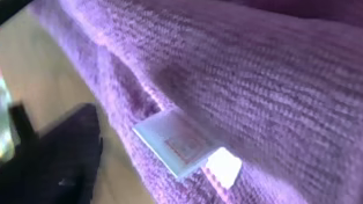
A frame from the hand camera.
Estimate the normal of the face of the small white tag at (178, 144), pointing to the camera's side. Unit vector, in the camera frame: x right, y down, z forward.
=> x=-0.15, y=-0.53, z=-0.84
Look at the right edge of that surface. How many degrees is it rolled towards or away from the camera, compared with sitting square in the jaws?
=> 4° towards the camera
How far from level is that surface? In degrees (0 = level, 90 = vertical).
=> 70°
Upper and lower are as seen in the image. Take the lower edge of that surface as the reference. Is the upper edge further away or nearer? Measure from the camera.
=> Further away
